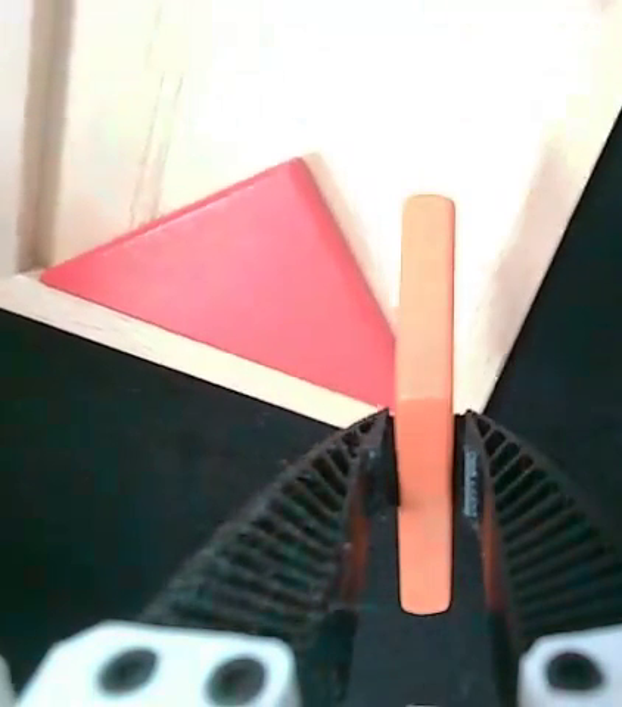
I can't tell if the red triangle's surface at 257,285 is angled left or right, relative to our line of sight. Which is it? Left
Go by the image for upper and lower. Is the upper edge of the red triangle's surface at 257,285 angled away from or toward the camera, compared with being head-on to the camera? Toward
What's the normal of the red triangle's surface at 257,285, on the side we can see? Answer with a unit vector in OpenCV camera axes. [-0.24, 0.45, -0.86]
